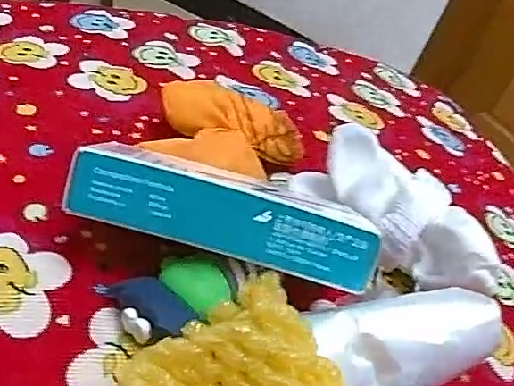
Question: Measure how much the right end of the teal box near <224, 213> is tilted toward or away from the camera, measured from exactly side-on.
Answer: 3° away

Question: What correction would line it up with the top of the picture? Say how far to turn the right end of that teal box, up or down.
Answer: Turn it 17° up

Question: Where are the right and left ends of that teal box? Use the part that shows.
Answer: <376, 265> and <70, 169>

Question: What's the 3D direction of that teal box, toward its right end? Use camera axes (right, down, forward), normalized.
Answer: (0.95, 0.31, 0.09)

